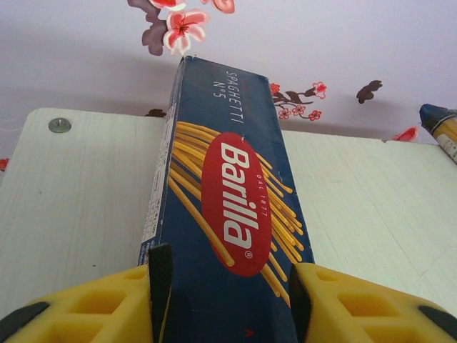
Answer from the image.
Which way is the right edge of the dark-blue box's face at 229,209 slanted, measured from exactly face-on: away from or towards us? Away from us
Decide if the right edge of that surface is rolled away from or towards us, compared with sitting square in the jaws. Away from us
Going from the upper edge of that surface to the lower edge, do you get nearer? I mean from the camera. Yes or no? Yes
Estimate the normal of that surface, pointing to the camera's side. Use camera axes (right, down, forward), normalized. (0.30, -0.64, -0.71)
